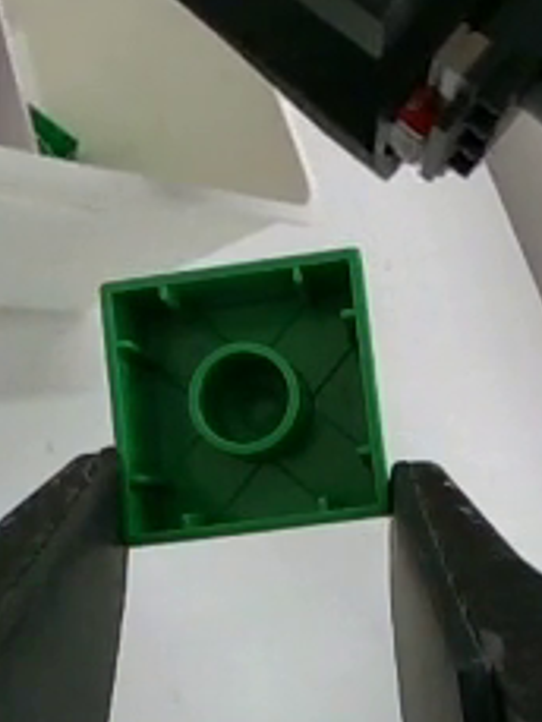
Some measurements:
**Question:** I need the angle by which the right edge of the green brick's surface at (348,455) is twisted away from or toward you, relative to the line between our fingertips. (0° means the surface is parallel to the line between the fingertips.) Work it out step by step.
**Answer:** Normal (right, down, forward): x=-0.20, y=-0.11, z=-0.97
Line between the fingertips: x=1.00, y=-0.01, z=-0.05
Result: 9 degrees toward

